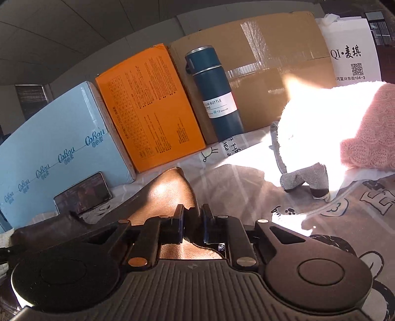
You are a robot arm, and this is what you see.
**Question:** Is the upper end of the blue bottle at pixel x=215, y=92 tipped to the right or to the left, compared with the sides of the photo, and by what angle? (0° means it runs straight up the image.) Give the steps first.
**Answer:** Ends: upper x=198, y=47; lower x=231, y=138
Result: 20 degrees left

